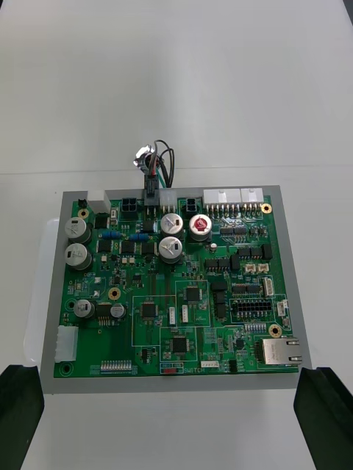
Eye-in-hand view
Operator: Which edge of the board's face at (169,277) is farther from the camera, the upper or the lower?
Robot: upper
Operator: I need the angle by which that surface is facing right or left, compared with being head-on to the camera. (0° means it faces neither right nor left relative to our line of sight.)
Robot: left by 2°
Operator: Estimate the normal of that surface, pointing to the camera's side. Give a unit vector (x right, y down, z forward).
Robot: x=-0.01, y=-0.36, z=-0.93
